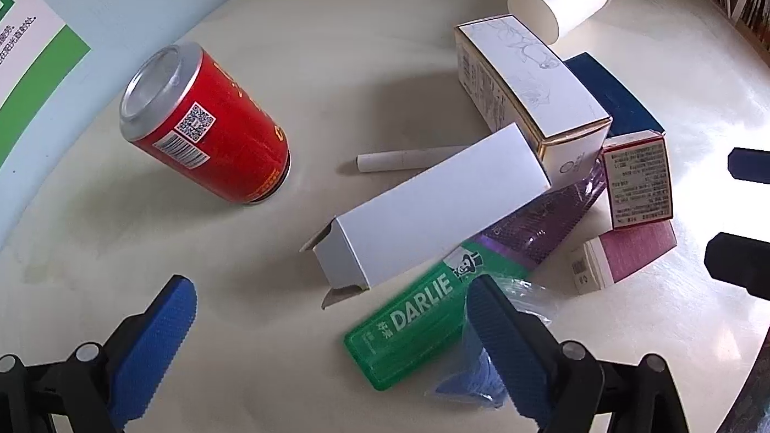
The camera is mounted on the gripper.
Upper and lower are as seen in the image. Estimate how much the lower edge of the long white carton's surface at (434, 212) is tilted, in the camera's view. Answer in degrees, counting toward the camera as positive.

5

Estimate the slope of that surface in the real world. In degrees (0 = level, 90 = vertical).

15°.

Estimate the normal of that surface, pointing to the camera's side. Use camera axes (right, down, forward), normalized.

[-0.06, -0.08, -0.99]

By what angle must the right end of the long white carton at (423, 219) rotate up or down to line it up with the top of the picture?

Turn it down by 29°.

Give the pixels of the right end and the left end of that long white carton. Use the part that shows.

(533, 152) and (308, 280)

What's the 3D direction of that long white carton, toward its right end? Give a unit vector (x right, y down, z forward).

[0.88, -0.48, -0.04]

